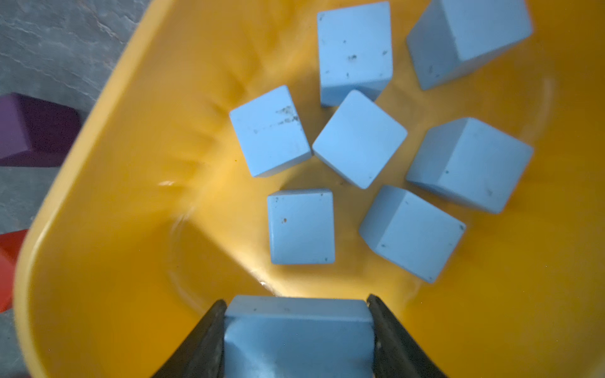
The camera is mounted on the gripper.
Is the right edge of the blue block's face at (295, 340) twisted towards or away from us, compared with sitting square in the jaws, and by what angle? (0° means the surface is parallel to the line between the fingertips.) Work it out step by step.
Normal (right, down, forward): [0.03, -0.04, -1.00]
Line between the fingertips: [1.00, 0.01, 0.03]
Result: 0 deg
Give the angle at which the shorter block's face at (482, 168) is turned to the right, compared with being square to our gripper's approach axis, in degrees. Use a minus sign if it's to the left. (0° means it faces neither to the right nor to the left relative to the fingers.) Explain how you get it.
Normal (right, down, forward): [-0.03, 0.10, -0.99]
Fingers: [-0.02, -0.45, 0.89]
Result: -3
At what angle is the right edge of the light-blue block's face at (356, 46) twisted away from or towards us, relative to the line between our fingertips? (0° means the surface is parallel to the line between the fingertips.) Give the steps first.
Normal (right, down, forward): [-0.08, 0.09, -0.99]
Line between the fingertips: [1.00, 0.01, 0.03]
Result: Towards by 6 deg
